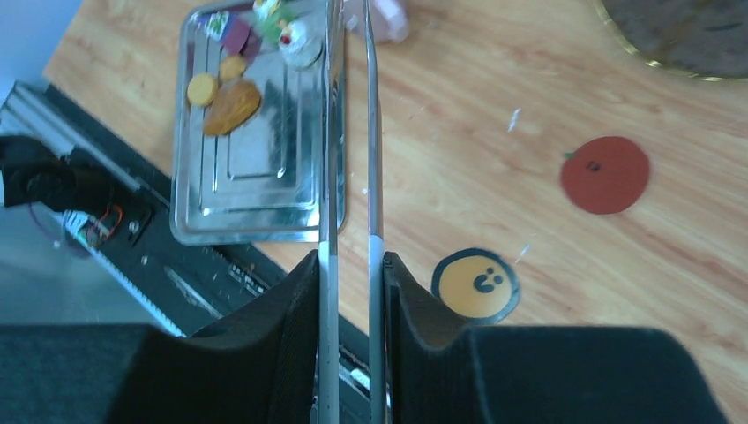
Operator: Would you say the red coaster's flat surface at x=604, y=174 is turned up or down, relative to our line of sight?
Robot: Up.
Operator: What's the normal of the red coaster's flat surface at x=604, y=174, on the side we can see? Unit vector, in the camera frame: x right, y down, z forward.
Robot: x=-0.28, y=-0.11, z=-0.95
